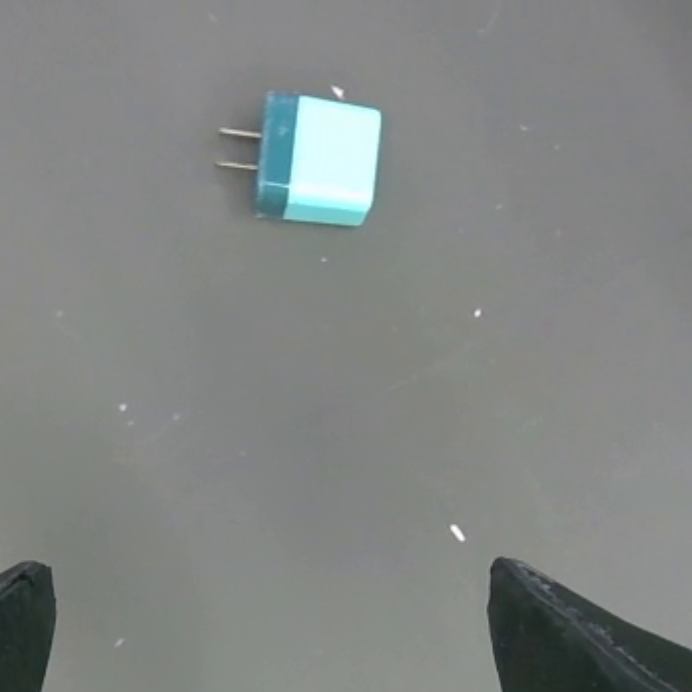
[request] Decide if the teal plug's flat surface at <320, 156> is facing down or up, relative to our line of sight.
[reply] up
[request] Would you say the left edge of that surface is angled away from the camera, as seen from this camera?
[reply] no
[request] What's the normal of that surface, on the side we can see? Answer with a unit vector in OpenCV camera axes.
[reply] x=0.18, y=-0.18, z=-0.97
